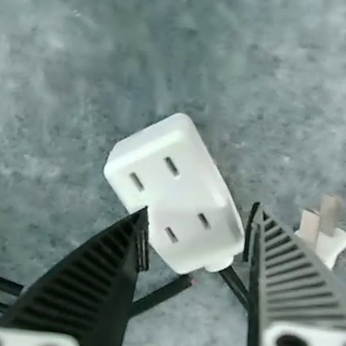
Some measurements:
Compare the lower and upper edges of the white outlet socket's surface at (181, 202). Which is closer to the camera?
Upper
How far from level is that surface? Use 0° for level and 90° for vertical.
1°
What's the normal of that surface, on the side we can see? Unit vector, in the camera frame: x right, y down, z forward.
x=-0.07, y=0.41, z=-0.91
